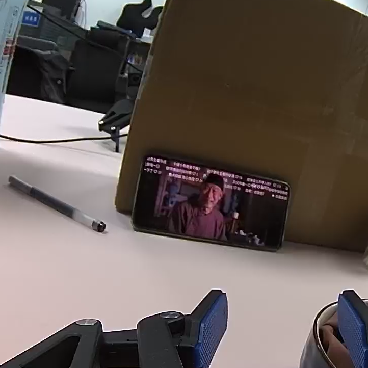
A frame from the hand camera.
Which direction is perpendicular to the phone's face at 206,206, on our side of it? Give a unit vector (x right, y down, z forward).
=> [0.18, -0.05, -0.98]
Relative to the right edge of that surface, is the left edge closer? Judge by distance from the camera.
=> Yep.
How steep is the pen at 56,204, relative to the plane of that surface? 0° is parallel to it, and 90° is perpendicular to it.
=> 31°.
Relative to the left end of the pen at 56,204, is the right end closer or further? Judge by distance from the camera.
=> Closer.
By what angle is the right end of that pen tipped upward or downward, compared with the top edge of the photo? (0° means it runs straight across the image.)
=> 28° down.
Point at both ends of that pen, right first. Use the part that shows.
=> 105,229 and 8,178
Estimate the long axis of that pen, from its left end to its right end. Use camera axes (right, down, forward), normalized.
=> [0.86, 0.33, -0.38]
